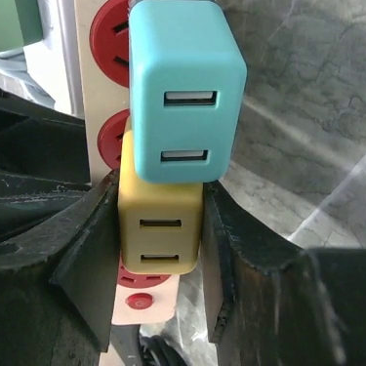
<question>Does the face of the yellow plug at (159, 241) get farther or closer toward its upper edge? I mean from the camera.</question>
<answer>closer</answer>
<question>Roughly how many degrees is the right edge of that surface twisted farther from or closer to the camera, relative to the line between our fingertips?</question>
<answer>2° farther</answer>
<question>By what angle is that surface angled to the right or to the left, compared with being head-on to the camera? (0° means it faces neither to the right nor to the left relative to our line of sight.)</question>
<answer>0°</answer>
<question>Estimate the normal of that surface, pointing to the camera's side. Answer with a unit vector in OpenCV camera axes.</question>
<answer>[0.04, 0.67, -0.74]</answer>
